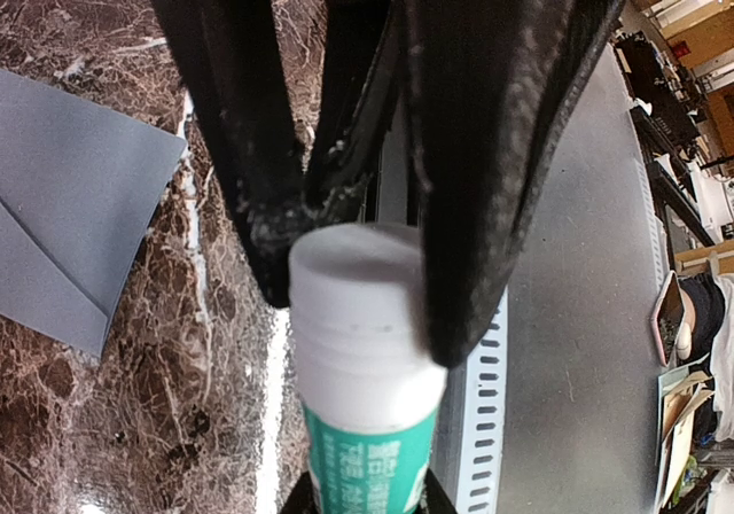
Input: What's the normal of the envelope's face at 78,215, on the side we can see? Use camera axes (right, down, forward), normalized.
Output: (0.50, -0.23, -0.84)
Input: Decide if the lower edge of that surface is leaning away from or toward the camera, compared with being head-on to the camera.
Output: Toward the camera.
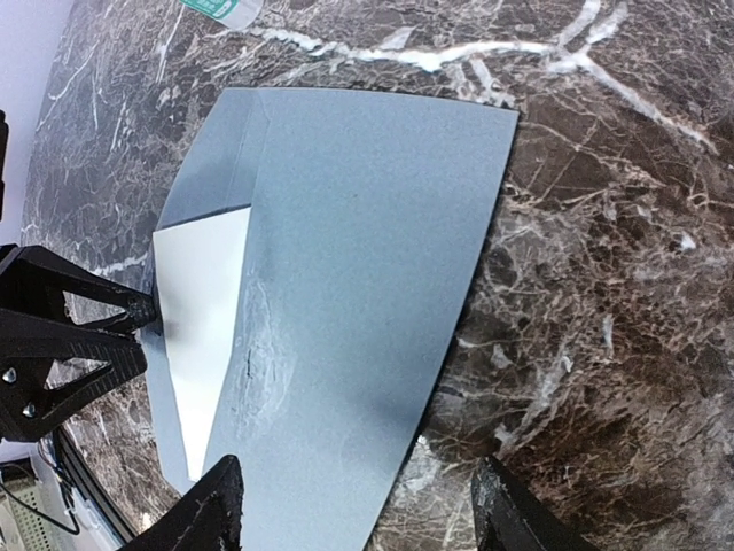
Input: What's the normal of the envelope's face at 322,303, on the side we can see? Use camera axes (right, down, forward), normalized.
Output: (-0.50, -0.01, -0.87)
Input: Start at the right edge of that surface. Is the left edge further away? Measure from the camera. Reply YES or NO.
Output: YES
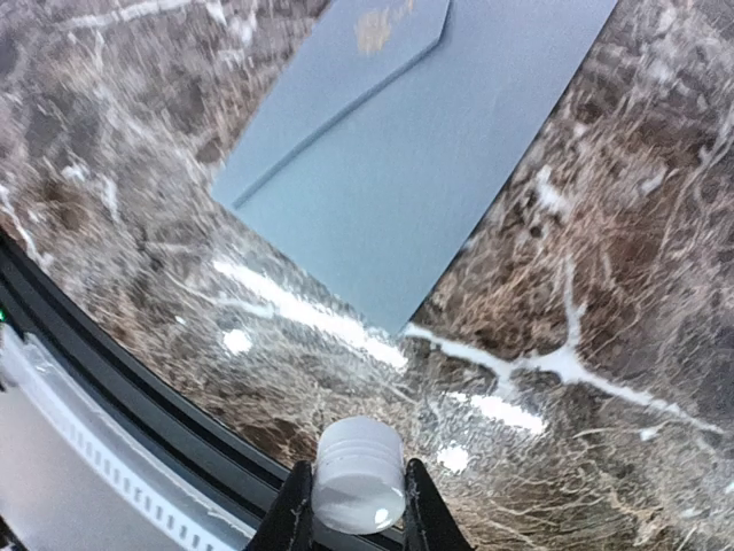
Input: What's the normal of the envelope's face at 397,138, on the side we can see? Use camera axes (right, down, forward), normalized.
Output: (-0.25, 0.09, -0.96)
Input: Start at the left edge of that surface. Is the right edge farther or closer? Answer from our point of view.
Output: Closer.
